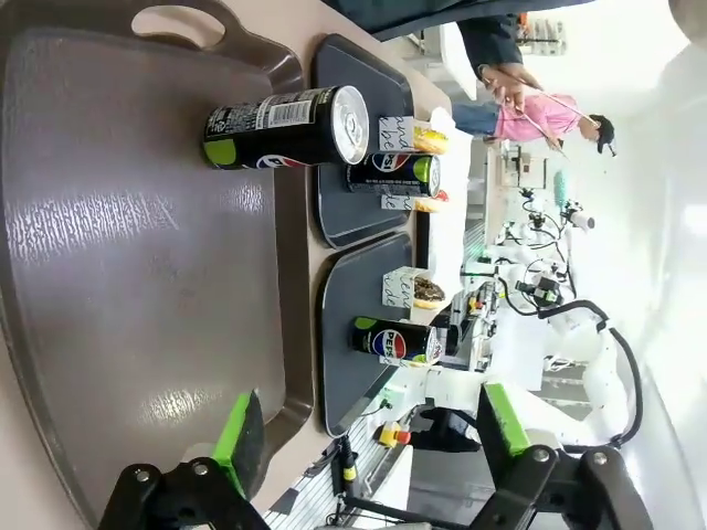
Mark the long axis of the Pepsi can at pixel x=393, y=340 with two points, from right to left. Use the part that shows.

x=436, y=346 and x=350, y=333

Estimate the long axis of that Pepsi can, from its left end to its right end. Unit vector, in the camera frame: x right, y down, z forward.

x=0.91, y=0.08, z=-0.42

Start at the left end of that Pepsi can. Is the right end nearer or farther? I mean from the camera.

nearer

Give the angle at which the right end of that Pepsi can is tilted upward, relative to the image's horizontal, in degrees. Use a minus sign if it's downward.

-9

